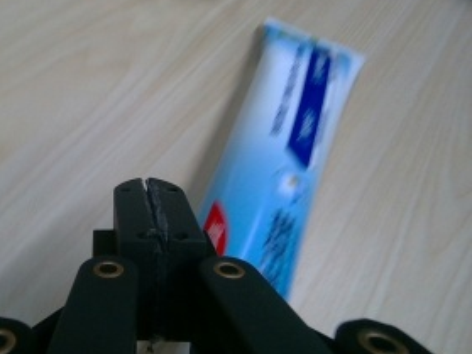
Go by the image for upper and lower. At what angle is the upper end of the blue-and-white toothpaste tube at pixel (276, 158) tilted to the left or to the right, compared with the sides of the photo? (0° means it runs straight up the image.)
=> To the right by 19°
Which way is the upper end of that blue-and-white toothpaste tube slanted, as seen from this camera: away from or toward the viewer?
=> Away from the viewer
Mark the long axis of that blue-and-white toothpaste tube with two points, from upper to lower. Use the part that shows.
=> (322, 24) and (235, 277)
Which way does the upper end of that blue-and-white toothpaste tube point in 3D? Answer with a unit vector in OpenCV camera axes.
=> x=0.29, y=-0.77, z=0.57
